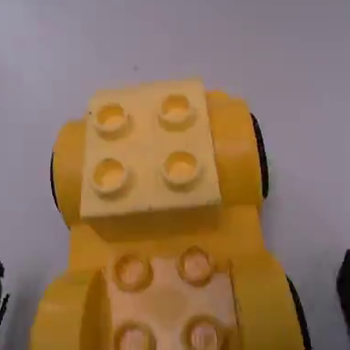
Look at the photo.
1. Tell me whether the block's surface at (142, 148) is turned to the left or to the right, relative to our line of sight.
Left.
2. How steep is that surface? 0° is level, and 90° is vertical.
4 degrees.
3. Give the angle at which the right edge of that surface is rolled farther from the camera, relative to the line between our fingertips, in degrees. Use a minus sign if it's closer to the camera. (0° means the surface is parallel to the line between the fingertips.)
-5
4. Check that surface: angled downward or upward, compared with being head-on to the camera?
Up.
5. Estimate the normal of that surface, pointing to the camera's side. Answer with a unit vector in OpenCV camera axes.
x=-0.08, y=-0.42, z=-0.90
